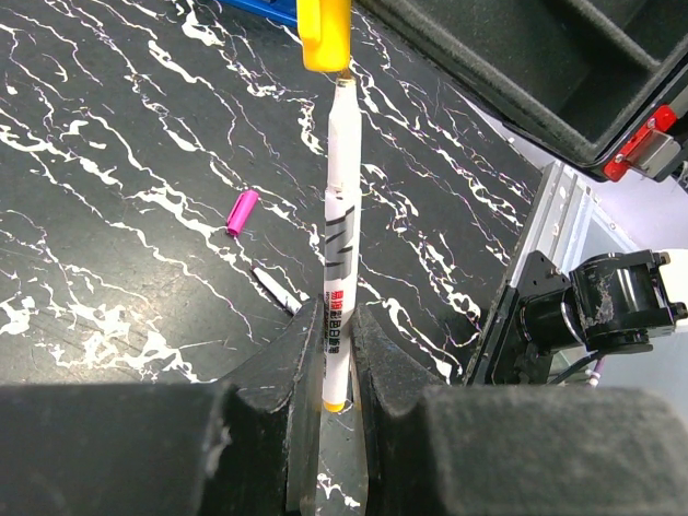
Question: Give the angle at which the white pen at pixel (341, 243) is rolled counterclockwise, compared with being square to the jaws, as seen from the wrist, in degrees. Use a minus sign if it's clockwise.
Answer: -3

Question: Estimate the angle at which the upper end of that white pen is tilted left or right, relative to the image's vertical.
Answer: 3° right

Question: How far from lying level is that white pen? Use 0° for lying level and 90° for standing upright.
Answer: 47°

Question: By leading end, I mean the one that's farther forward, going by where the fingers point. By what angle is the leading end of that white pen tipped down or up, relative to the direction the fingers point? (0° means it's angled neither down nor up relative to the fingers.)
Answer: 70° up

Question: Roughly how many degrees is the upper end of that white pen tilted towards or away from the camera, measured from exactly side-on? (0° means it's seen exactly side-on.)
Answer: 33° towards

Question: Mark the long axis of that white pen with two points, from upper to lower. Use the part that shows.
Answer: (349, 70) and (334, 411)

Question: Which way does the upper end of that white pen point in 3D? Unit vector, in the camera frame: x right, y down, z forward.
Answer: [0.04, -0.86, -0.50]

